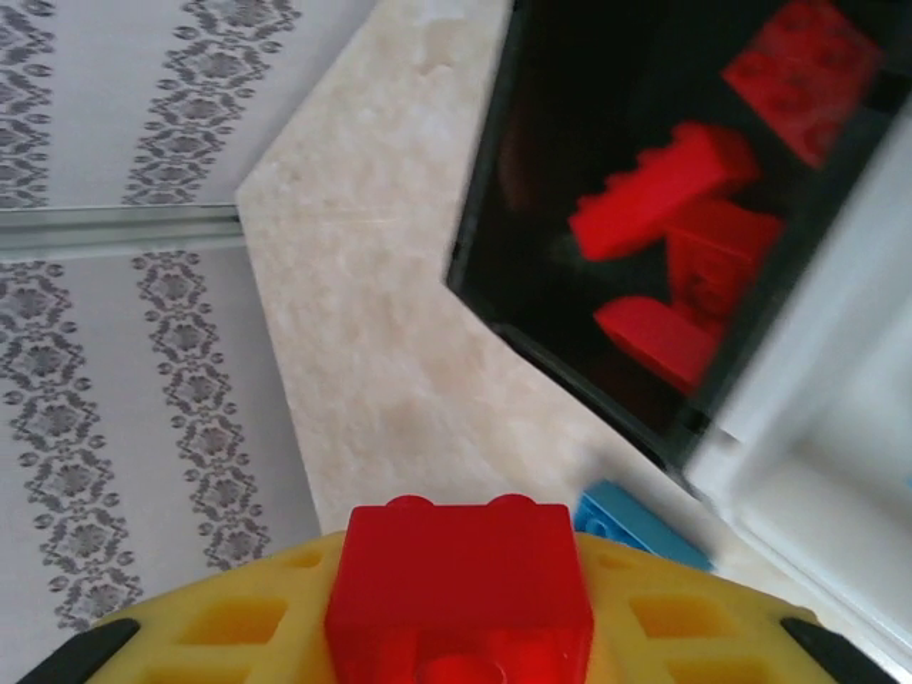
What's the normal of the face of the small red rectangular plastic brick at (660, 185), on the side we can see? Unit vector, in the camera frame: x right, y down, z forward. x=-0.75, y=0.31, z=-0.58
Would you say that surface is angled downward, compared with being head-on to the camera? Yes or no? Yes.
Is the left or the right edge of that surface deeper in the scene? Left.
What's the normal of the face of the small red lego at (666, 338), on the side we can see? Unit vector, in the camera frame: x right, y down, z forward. x=-0.60, y=-0.19, z=-0.77
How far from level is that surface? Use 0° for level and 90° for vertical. 25°.
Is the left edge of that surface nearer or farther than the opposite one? Farther.
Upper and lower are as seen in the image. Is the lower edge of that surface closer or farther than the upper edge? Closer.
